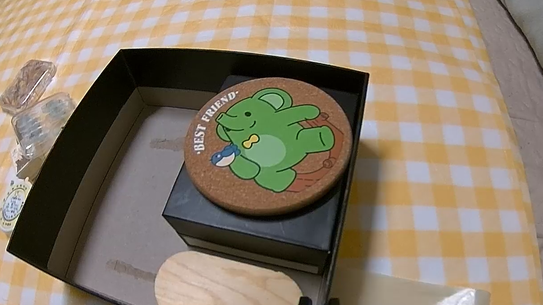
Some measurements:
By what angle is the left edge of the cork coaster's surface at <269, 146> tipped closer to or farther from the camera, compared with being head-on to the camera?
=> Farther by 6 degrees.
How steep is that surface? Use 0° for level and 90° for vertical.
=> 4 degrees.
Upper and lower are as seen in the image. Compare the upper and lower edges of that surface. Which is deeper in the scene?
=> Upper.
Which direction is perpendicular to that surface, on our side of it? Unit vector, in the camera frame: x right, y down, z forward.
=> (-0.09, -0.57, -0.82)
